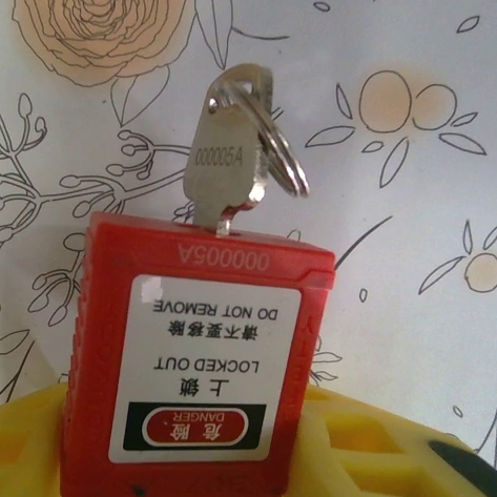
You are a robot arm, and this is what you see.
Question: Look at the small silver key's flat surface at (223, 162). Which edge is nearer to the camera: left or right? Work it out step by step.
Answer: Normal (right, down, forward): x=-0.72, y=-0.12, z=-0.68
Result: right

